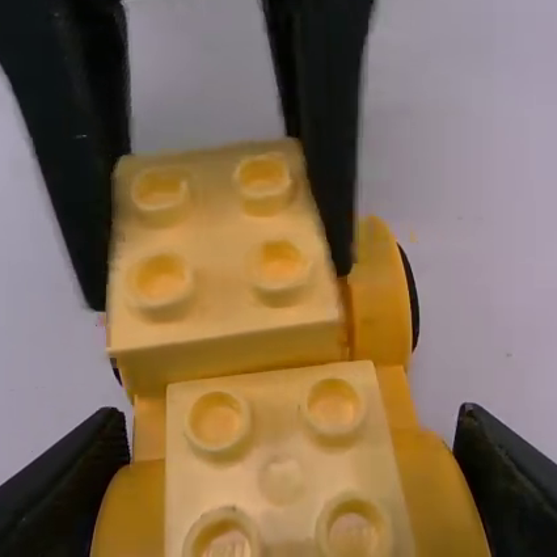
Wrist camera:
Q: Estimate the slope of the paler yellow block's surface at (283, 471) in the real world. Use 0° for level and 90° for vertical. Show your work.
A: Normal (right, down, forward): x=-0.02, y=-0.51, z=-0.86
Up: x=-0.03, y=-0.54, z=-0.84
Result: 2 degrees
